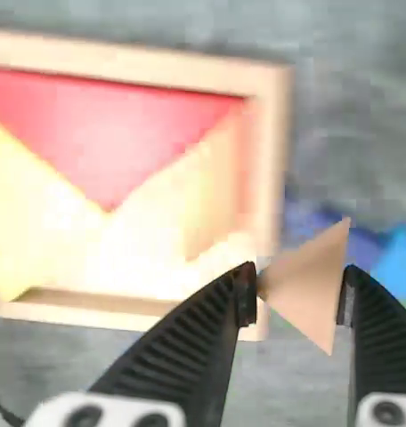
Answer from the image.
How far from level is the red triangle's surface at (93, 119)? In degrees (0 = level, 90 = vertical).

1°.

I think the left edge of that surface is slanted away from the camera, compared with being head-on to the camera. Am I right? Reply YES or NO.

YES

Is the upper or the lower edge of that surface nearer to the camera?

The upper edge.

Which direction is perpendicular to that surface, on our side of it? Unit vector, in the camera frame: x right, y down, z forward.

x=-0.18, y=0.50, z=-0.85

